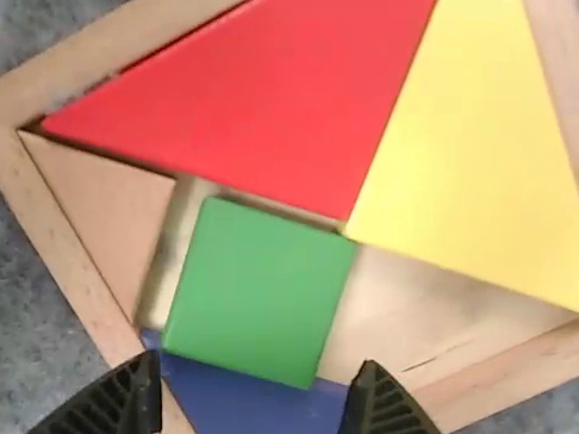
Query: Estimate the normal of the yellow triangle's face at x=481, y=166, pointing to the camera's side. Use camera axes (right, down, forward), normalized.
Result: (0.16, 0.15, -0.98)
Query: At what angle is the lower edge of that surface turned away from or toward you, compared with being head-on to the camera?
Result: 5° away
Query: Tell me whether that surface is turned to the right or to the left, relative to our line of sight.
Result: right
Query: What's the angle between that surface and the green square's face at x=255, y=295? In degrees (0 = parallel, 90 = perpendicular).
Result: 2°
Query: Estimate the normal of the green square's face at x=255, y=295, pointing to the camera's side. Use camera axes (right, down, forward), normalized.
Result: (0.16, 0.12, -0.98)
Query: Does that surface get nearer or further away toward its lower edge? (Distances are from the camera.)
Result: further away
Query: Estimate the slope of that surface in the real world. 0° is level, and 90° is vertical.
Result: 3°
